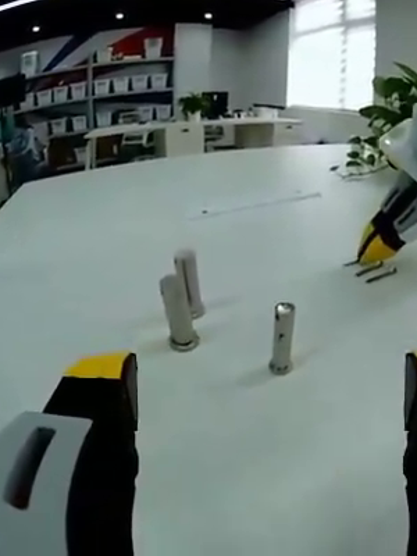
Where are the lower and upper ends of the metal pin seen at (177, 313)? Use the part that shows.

(186, 351) and (169, 274)

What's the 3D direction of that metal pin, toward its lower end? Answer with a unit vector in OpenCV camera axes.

(0.10, 0.85, 0.52)

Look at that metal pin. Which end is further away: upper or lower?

the lower end

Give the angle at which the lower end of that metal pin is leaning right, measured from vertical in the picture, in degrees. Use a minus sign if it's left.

13

